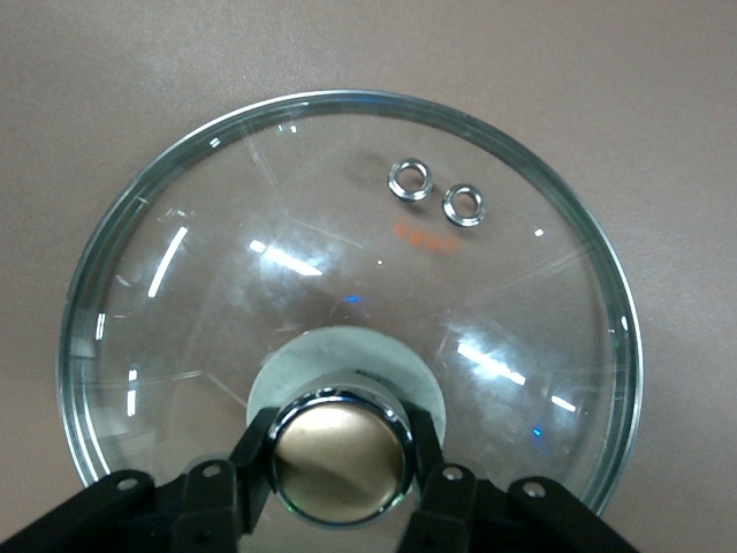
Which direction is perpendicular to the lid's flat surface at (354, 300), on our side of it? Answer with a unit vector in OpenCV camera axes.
x=-0.01, y=0.16, z=-0.99
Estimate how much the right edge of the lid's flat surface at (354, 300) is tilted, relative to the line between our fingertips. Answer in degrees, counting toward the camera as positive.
0
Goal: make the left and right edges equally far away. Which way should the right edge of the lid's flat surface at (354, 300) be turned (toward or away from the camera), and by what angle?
Turn it 2 degrees away from the camera
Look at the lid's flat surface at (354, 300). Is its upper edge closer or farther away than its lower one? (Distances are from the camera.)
Closer
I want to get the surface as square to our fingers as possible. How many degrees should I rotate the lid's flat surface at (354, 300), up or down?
Turn it 5 degrees up
